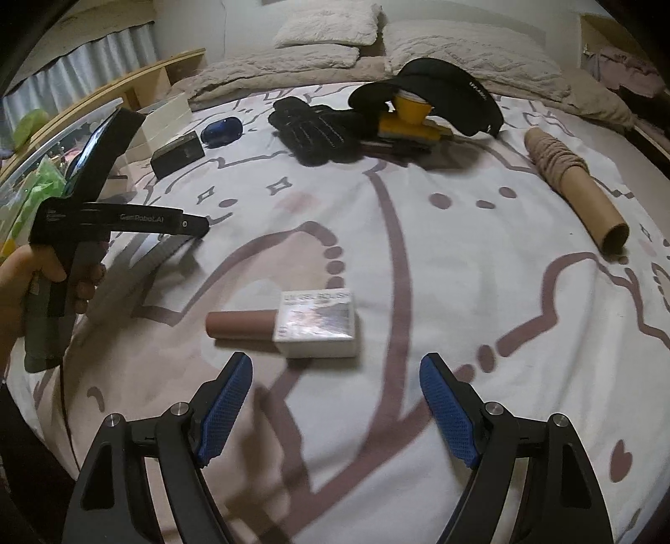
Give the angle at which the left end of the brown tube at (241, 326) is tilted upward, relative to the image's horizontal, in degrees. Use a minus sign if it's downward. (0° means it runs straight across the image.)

-1

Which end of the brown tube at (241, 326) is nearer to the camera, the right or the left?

right

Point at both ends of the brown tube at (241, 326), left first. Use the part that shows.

(205, 327) and (277, 326)

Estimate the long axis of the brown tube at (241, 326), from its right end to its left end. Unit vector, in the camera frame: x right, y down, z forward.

[-0.99, 0.07, 0.13]

